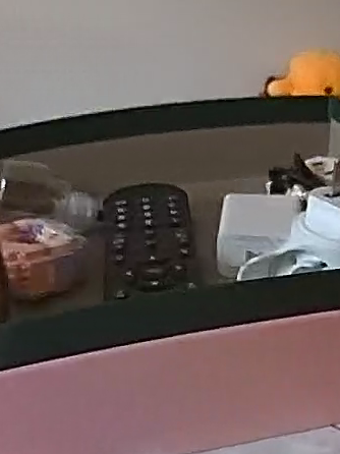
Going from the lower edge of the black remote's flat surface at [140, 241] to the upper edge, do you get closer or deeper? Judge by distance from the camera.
Deeper
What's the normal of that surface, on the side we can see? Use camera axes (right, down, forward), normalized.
x=-0.10, y=-0.88, z=-0.46
